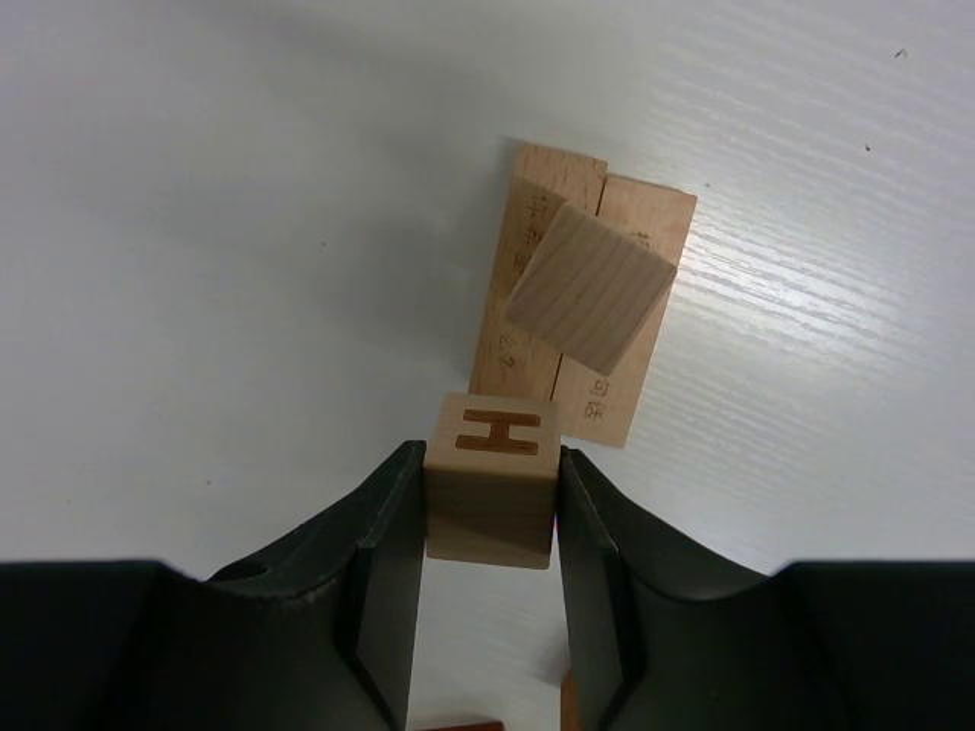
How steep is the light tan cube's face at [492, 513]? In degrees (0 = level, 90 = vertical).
12 degrees

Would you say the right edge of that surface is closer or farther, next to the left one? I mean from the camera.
Closer

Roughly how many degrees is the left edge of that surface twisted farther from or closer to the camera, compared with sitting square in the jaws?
Farther by 7 degrees

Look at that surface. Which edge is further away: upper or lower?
Lower

